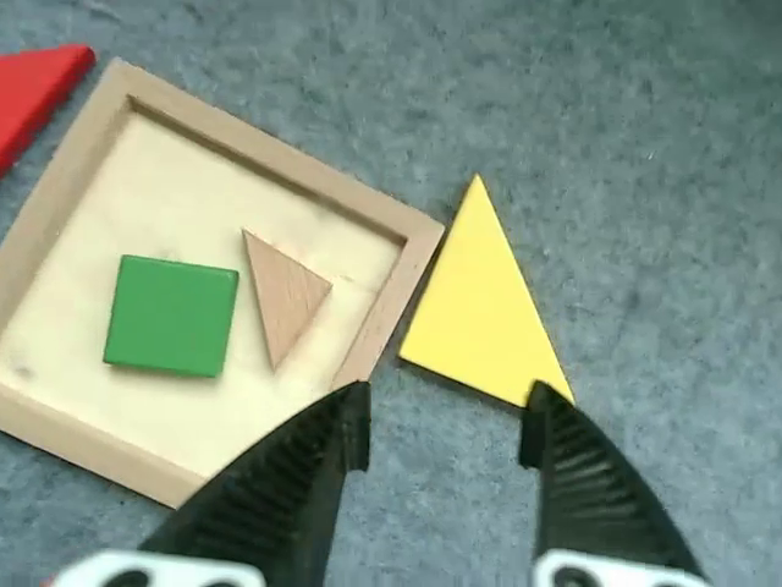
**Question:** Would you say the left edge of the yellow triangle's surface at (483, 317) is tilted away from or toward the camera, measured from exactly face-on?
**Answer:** Toward the camera.

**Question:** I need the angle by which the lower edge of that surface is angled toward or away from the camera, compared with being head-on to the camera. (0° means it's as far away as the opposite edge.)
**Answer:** 1 degree toward the camera.

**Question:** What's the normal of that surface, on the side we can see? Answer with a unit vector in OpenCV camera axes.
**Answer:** [0.07, -0.05, -1.00]

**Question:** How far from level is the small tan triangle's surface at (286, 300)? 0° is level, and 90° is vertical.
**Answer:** 2 degrees.

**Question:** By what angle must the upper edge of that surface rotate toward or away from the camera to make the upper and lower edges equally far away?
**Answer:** Turn it 1 degree toward the camera.

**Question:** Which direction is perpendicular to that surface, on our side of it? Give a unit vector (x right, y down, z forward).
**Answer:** [0.11, -0.03, -0.99]

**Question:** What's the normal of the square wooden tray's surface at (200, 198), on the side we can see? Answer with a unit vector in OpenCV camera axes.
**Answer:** [0.07, -0.05, -1.00]

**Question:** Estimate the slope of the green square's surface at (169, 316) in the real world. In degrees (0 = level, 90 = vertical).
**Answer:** 2 degrees.

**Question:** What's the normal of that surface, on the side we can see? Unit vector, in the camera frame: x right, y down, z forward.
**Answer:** [0.11, -0.03, -0.99]

